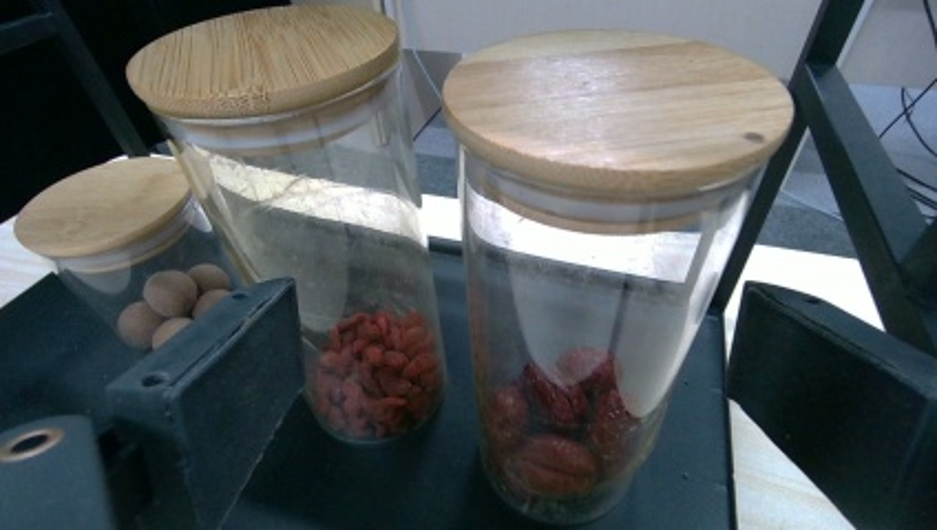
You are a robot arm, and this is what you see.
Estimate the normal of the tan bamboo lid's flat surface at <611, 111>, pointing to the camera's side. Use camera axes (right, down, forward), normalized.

(-0.04, -0.72, -0.69)

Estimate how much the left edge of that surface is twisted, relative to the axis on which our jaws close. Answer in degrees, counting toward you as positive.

-3

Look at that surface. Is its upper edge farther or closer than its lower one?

Farther

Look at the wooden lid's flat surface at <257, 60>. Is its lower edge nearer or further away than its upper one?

Nearer

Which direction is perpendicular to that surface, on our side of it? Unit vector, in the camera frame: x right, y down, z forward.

(-0.04, -0.72, -0.70)

